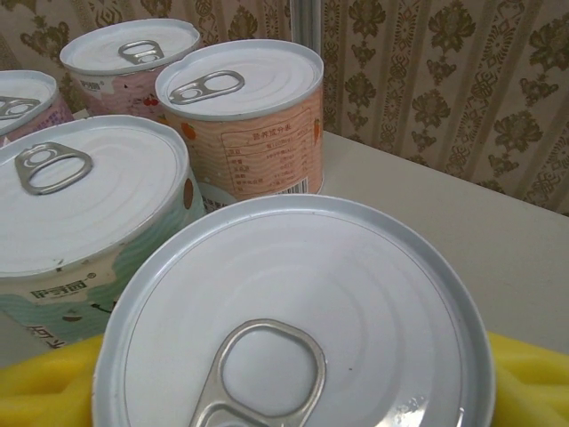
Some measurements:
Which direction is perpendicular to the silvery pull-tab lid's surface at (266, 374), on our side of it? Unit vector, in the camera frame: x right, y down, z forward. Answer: [-0.06, -0.70, -0.71]
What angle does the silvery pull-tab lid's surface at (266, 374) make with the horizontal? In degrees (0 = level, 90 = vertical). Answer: 0 deg
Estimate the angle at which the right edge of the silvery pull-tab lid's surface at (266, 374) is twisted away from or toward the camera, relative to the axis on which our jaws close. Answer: toward the camera by 2 deg
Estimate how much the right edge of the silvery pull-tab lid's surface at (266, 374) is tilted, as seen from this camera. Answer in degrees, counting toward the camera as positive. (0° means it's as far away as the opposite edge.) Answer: 6
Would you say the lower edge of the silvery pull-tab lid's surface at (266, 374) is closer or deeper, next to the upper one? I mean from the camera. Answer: closer
